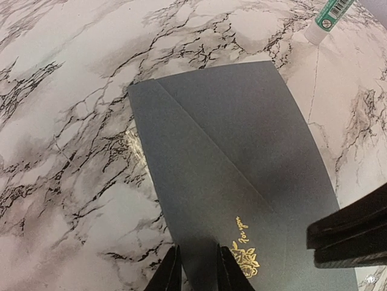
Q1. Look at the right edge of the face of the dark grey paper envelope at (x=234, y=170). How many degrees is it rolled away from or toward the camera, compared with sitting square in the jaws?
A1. Away from the camera by 8°

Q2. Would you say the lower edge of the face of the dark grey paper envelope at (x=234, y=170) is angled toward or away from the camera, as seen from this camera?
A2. Toward the camera

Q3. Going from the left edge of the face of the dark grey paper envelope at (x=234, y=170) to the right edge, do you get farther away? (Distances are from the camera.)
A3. Yes

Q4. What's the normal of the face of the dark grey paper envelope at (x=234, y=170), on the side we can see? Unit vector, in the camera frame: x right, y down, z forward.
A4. [0.11, -0.32, -0.94]

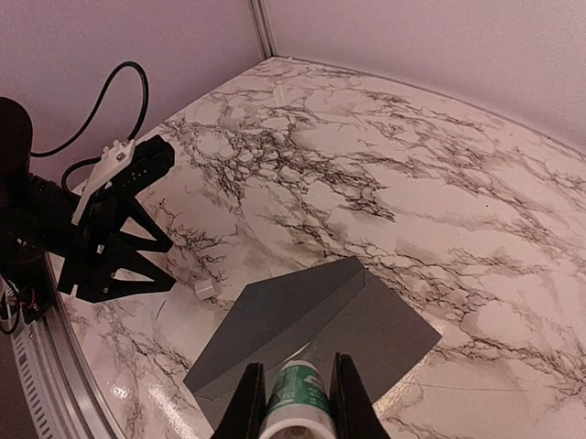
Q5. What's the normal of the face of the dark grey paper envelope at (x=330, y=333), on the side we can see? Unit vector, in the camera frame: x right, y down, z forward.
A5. [-0.17, -0.64, -0.75]

